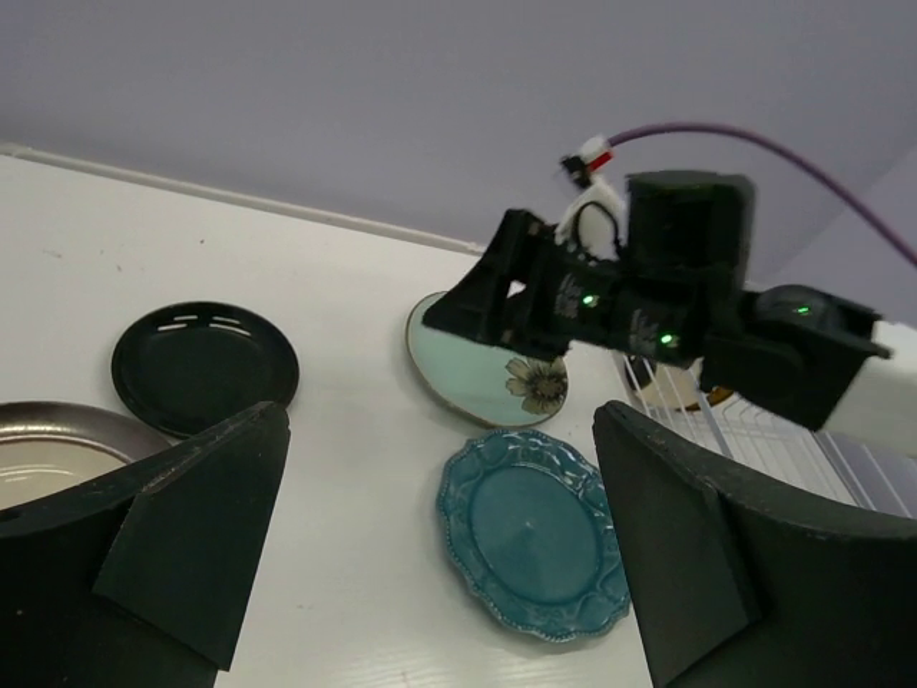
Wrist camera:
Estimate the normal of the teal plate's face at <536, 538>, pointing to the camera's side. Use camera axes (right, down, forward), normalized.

x=0.37, y=-0.64, z=-0.68

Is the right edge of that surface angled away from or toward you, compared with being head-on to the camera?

away

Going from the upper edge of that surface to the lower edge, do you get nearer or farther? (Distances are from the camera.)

nearer

